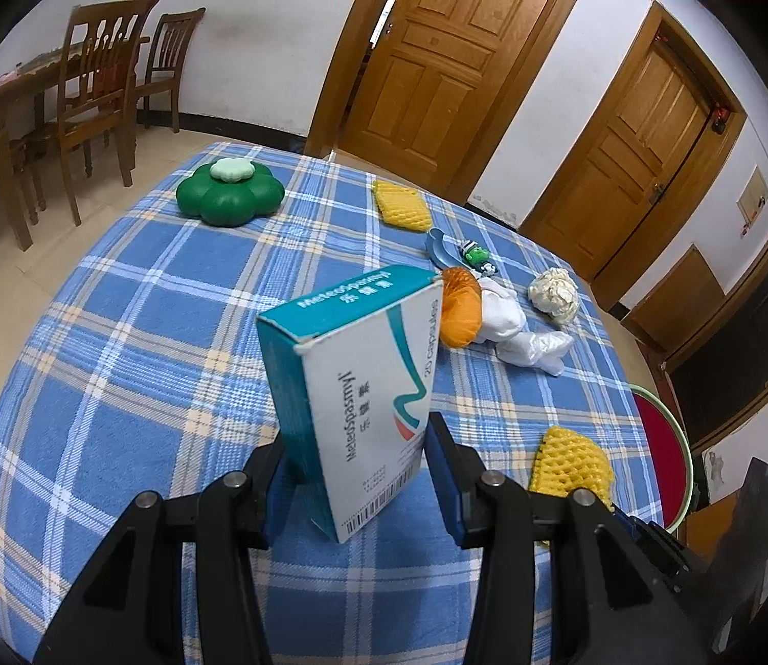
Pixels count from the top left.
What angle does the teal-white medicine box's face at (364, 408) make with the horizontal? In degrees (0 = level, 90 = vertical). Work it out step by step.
Normal (right, down, forward): [0.71, 0.30, -0.64]
Up: [0.34, -0.60, -0.72]
Result: 58°
